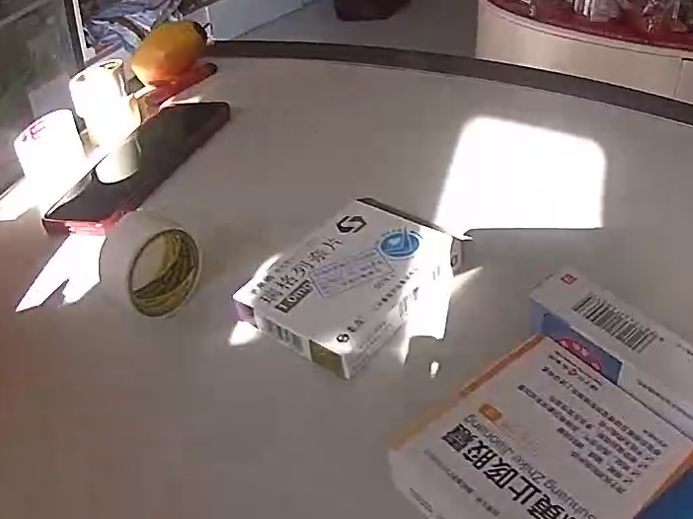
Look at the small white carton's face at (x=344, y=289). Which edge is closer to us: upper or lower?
lower
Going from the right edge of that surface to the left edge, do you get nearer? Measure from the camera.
no
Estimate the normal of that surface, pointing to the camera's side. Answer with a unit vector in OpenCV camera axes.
(-0.13, -0.77, -0.63)
